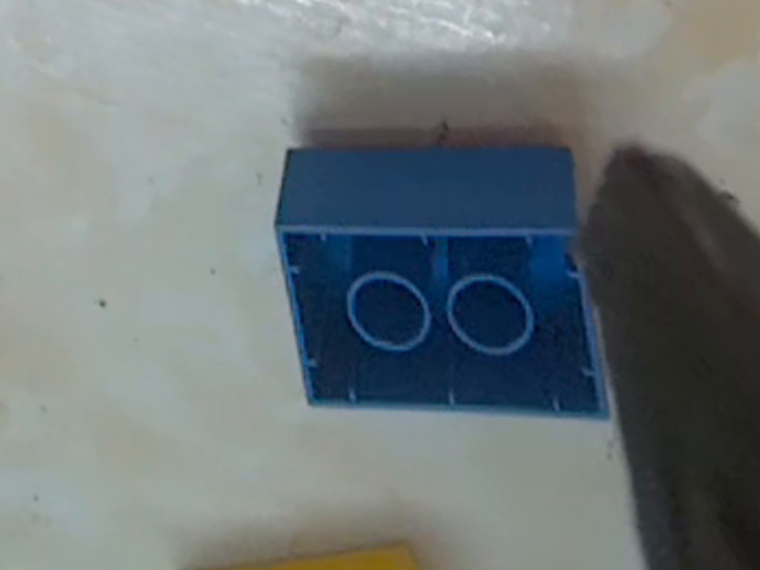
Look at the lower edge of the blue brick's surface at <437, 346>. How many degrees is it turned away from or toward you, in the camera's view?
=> Away from me by 36°.
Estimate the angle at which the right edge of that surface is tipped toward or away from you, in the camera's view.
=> Toward me by 4°.
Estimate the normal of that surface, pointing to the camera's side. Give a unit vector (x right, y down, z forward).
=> [-0.08, 0.57, -0.82]
